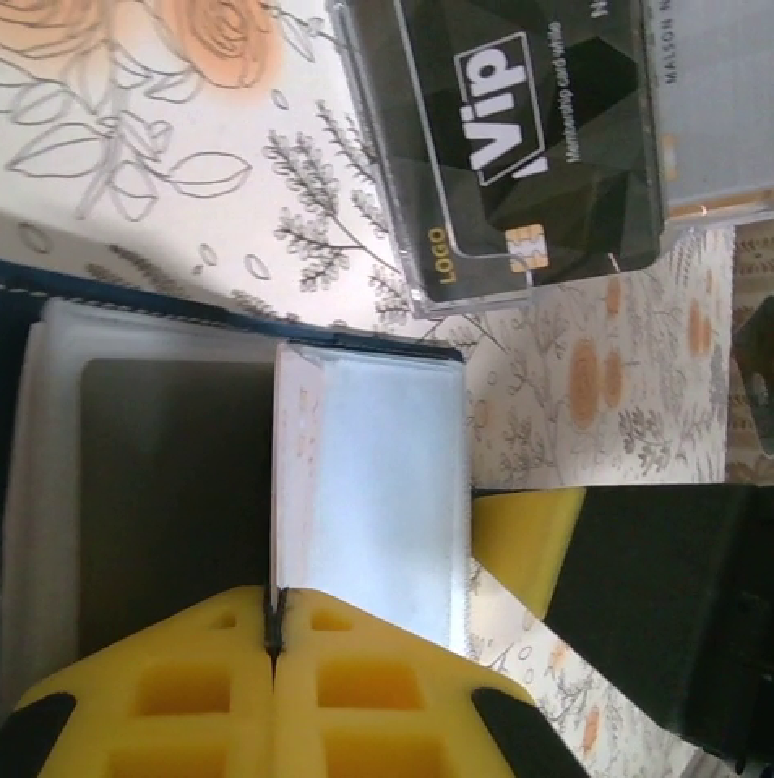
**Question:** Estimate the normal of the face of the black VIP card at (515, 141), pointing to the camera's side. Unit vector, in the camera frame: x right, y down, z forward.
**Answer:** x=-0.23, y=0.47, z=-0.85

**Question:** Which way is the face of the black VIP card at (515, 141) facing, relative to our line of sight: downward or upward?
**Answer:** Down.

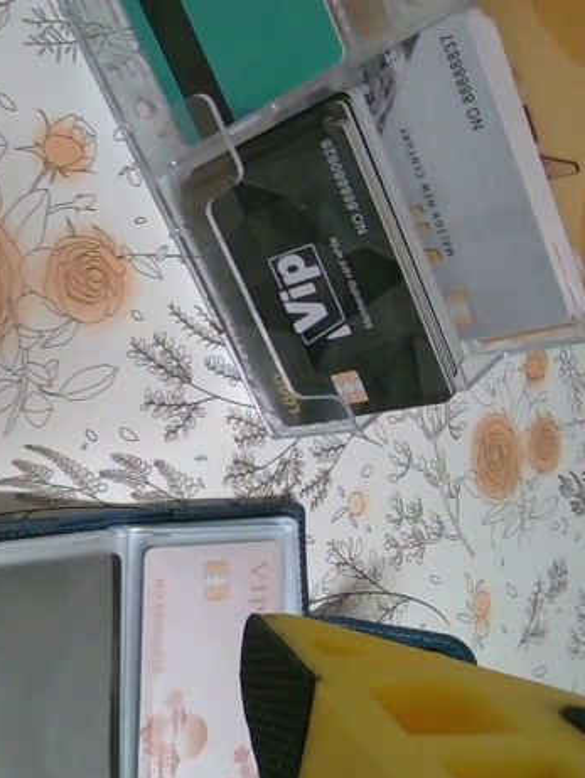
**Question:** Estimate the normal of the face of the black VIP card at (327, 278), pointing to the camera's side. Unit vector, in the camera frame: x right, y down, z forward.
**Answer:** x=-0.31, y=0.46, z=-0.83

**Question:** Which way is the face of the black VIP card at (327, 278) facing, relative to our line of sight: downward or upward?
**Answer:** Down.

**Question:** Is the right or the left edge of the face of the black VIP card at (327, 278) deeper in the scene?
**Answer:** Left.

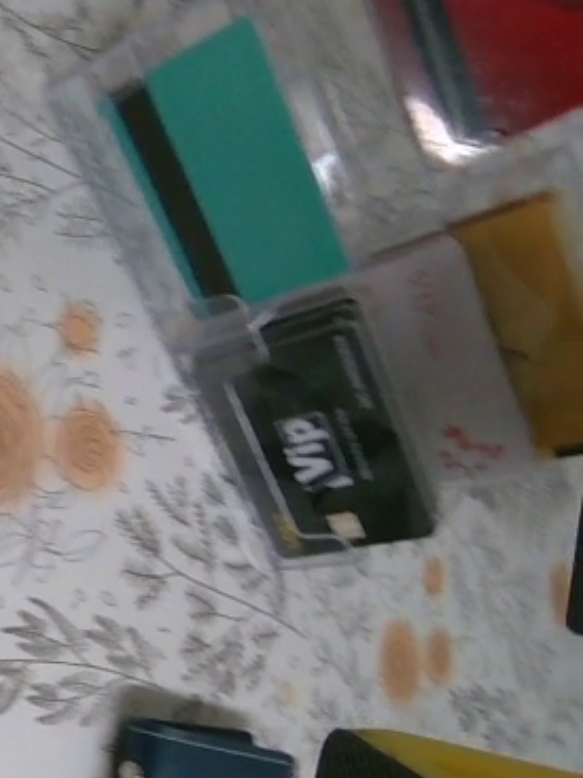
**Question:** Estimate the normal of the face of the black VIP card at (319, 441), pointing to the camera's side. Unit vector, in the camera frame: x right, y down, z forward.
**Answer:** x=-0.13, y=0.46, z=-0.88

